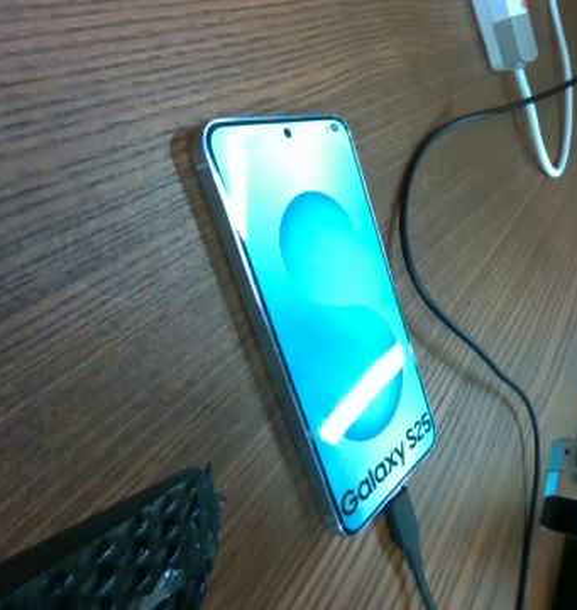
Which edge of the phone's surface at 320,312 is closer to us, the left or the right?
left

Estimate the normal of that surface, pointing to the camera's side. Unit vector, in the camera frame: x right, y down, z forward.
x=0.68, y=-0.11, z=-0.72

